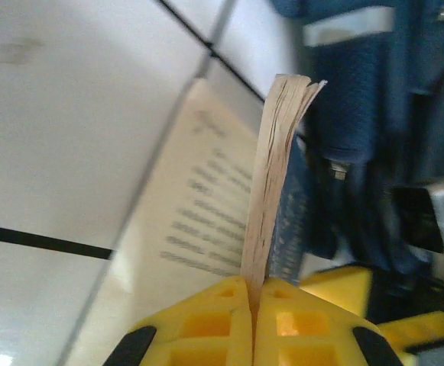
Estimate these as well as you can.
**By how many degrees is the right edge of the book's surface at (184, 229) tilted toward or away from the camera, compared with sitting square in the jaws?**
Away by 49 deg.

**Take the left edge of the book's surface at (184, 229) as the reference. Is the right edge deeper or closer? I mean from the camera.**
Deeper.

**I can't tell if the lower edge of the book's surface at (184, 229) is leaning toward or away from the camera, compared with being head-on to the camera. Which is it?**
Away.

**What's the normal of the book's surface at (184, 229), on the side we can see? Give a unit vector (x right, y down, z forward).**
x=0.70, y=0.10, z=-0.71

